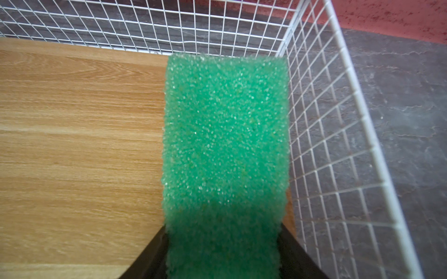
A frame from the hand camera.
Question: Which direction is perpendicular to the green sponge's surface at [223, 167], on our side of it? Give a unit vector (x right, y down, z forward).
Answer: [0.01, -0.05, -1.00]

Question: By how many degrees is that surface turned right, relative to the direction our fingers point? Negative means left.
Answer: -1

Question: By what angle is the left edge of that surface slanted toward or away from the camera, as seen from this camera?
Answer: 1° toward the camera

